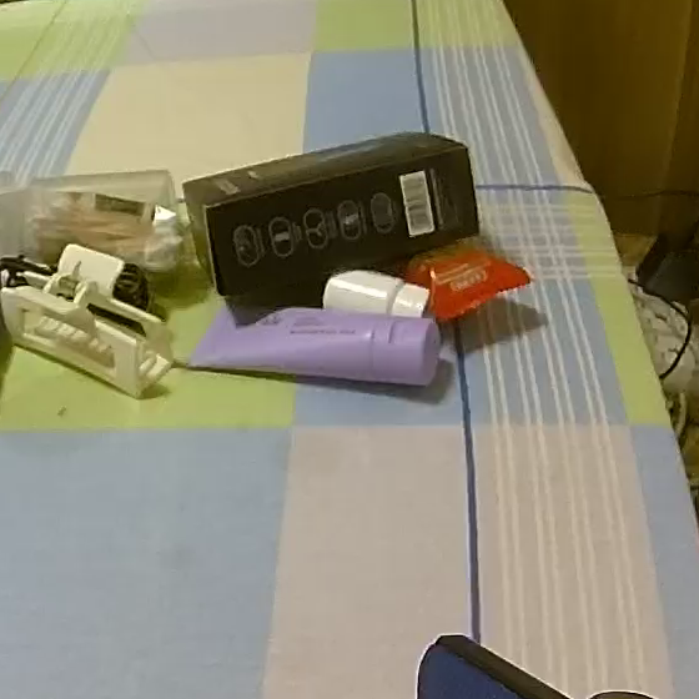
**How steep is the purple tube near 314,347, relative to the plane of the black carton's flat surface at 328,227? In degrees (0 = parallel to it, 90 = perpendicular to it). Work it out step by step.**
Ends: left 188,342; right 439,352
Axis, right to left (right, down, forward): (-0.94, -0.04, 0.33)
Other normal: (0.29, 0.31, -0.91)
Result: 35°

